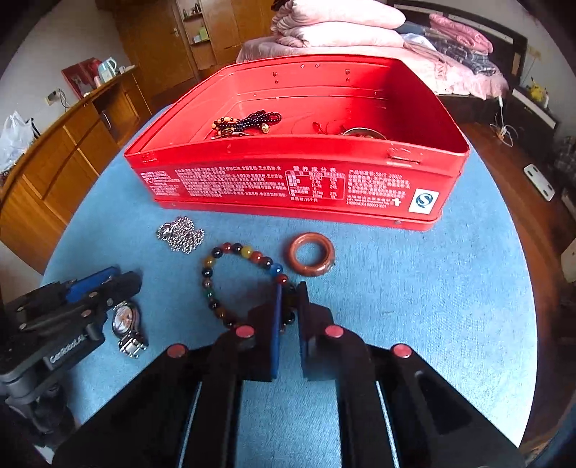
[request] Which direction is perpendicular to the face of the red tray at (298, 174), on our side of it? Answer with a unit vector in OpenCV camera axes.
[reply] [-0.22, 0.82, -0.52]
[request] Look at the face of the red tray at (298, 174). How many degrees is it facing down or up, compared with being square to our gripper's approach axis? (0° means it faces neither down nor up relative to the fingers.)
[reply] 43° down
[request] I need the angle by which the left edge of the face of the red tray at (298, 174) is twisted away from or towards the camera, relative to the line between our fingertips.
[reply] 12° away from the camera
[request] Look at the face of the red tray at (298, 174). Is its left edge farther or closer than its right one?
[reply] farther
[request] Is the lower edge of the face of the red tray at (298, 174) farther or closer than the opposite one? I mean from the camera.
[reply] farther
